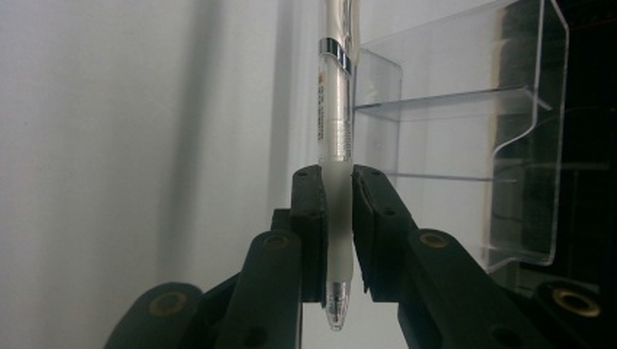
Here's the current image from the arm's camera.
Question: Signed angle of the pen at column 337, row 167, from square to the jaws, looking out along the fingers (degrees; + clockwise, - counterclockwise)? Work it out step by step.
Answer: Ends: upper column 335, row 0; lower column 339, row 331
Axis, lower to upper (right, down, forward): x=-0.02, y=-1.00, z=-0.09
Fingers: x=-0.01, y=-0.31, z=0.95
Result: -1

